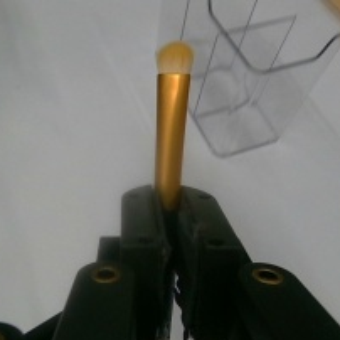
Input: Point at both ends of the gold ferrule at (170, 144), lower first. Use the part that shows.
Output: (167, 209) and (173, 74)
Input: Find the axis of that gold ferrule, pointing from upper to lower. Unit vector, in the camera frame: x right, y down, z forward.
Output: x=-0.03, y=0.94, z=0.33
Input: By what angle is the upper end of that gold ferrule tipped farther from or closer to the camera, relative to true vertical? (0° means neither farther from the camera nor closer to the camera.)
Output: Farther by 36 degrees.
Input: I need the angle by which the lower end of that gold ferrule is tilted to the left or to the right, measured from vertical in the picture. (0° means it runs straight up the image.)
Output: Left by 2 degrees.
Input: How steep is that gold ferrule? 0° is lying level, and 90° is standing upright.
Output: 52 degrees.
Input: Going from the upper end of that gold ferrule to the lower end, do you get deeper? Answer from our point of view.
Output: Yes.
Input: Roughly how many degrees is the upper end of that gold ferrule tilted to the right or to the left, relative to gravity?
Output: Left by 13 degrees.
